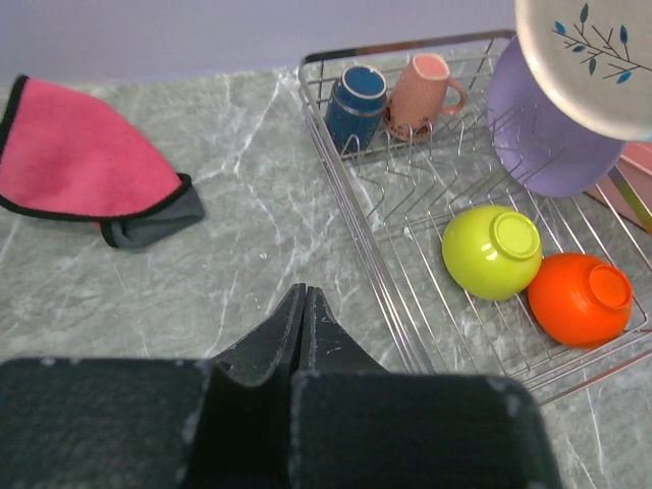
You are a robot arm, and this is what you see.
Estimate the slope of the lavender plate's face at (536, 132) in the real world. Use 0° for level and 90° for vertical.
80°
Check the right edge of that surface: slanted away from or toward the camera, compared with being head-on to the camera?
toward
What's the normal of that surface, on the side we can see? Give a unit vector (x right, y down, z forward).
(-0.89, 0.16, -0.43)
